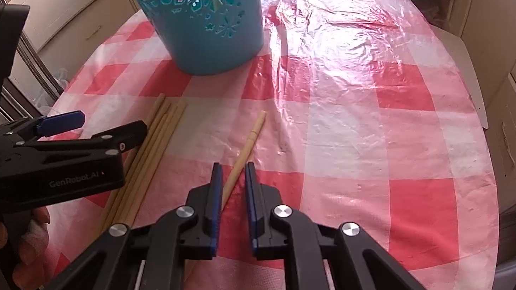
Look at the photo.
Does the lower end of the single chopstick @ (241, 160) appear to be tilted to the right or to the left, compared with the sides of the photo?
to the left
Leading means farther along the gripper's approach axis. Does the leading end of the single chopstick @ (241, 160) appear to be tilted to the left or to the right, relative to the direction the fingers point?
to the right
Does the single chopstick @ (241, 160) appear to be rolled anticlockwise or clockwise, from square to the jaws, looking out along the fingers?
clockwise
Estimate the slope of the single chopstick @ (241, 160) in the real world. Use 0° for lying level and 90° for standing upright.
1 degree
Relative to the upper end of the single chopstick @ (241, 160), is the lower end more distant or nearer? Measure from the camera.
nearer
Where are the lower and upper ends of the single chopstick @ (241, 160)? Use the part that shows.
(217, 209) and (265, 111)
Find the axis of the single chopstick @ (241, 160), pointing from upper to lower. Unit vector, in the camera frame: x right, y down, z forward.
x=-0.36, y=0.81, z=-0.46
